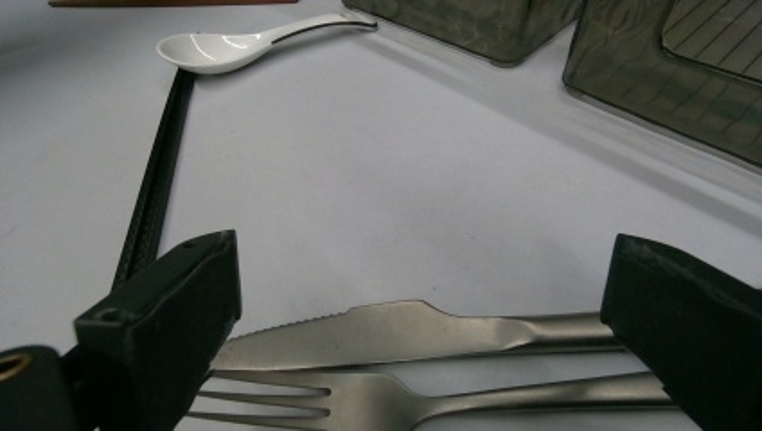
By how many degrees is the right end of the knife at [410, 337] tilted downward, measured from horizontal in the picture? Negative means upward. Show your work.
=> Ends: right [617, 327]; left [214, 346]
Result: -3
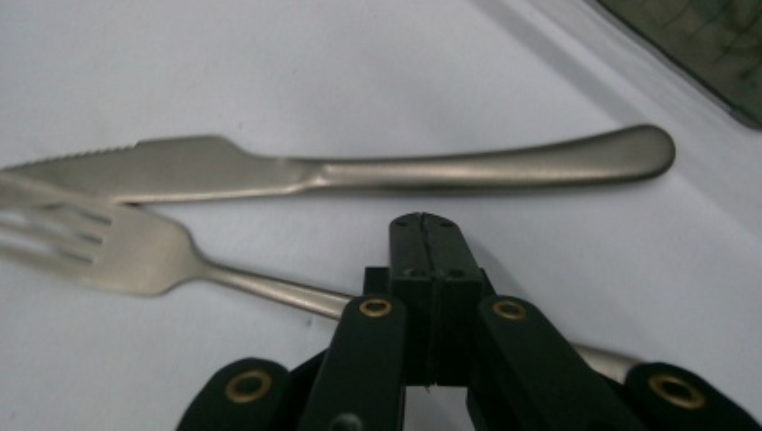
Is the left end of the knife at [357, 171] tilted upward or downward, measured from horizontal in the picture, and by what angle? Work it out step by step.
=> Ends: left [9, 176]; right [673, 168]
Result: 1 deg down
